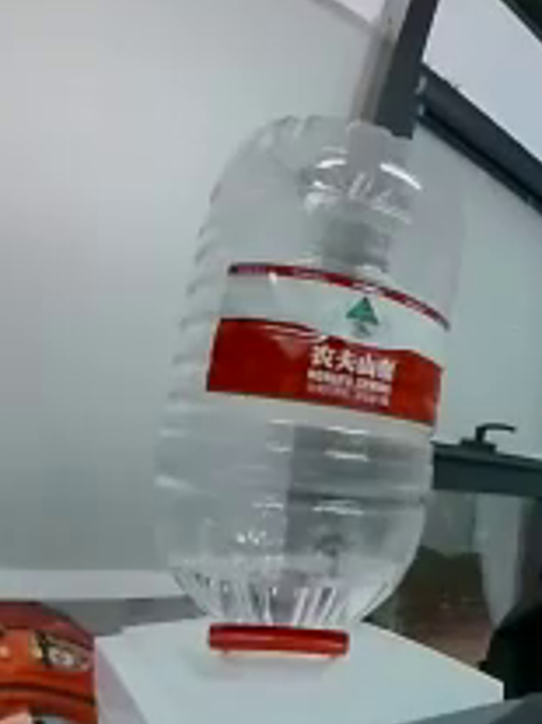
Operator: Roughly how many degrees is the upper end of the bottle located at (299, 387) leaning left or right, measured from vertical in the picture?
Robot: right by 5 degrees
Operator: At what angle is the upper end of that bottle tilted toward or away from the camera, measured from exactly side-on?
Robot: away from the camera by 7 degrees
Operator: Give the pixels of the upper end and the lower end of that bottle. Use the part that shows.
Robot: (336, 117) and (293, 653)
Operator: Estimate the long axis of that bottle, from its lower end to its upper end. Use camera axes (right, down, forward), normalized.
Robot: x=0.09, y=-0.99, z=0.14
